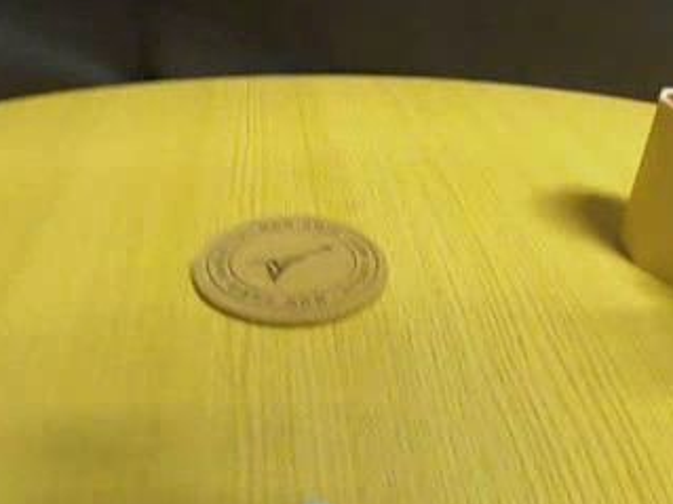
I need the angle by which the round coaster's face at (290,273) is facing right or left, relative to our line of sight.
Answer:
2 deg right.
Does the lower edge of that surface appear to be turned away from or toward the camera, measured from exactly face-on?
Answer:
Toward.
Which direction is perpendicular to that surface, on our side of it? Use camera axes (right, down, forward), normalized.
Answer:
x=0.06, y=-0.84, z=-0.55
